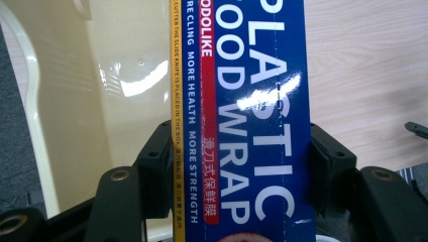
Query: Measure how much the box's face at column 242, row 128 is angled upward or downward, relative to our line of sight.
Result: 2° up
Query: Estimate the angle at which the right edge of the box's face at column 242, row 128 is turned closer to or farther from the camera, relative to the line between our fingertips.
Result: 4° farther
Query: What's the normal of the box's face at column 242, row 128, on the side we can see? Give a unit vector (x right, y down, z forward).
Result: (0.06, -0.07, -1.00)
